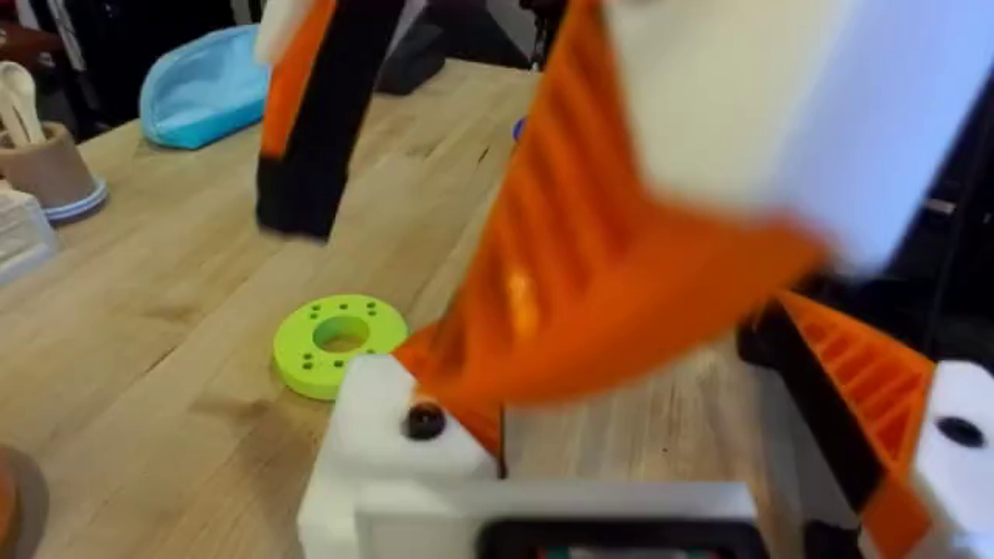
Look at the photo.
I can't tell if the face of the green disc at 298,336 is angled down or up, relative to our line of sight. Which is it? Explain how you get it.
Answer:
Normal (right, down, forward): x=0.05, y=-0.78, z=-0.62
Result: up
